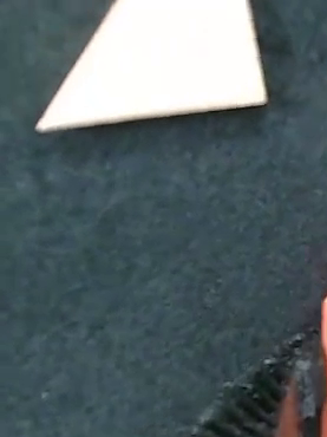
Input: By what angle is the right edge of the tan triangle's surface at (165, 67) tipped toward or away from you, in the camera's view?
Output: 3° toward
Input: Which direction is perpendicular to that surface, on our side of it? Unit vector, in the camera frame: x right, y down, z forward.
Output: (-0.07, 0.22, -0.97)
